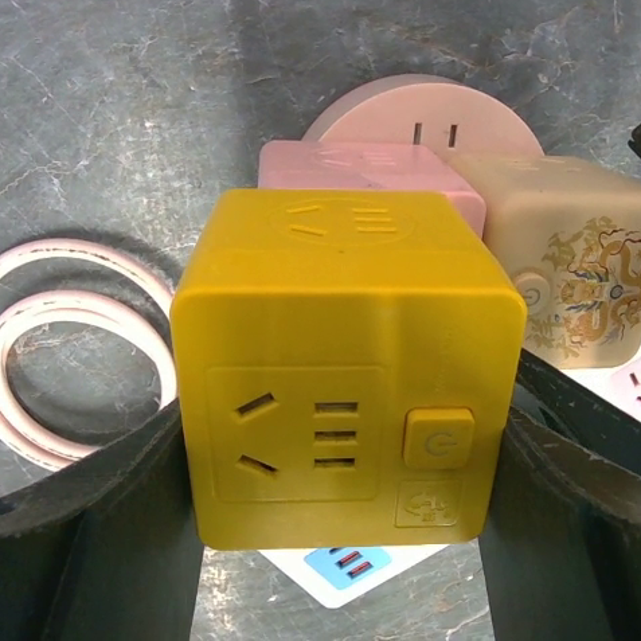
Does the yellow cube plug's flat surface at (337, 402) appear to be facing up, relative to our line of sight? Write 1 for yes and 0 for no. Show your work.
Normal (right, down, forward): (0.02, 0.43, -0.90)
Result: 0

